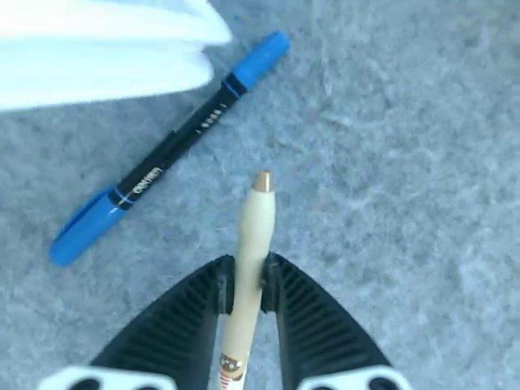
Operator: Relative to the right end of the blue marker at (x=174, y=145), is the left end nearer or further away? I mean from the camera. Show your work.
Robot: Ends: left (x=52, y=261); right (x=286, y=37)
Axis, right to left (right, down, forward): [-0.74, 0.66, 0.16]
Result: Further away.
